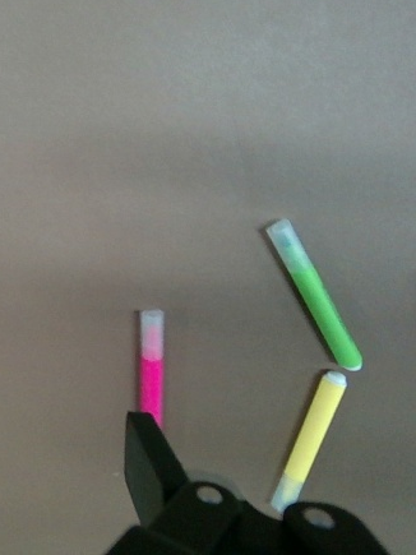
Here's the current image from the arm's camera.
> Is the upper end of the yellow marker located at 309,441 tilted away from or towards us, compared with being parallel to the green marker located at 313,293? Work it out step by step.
Ends: upper 337,371; lower 280,512
Axis, lower to upper (right, down, forward): (0.25, -0.92, -0.31)
Other ends: upper 277,222; lower 353,370
Other axis, lower to upper: (-0.42, -0.77, -0.48)
Result: away
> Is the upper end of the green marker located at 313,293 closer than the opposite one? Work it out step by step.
Ends: upper 277,222; lower 353,370
Axis, lower to upper (right, down, forward): (-0.42, -0.77, -0.48)
Result: yes
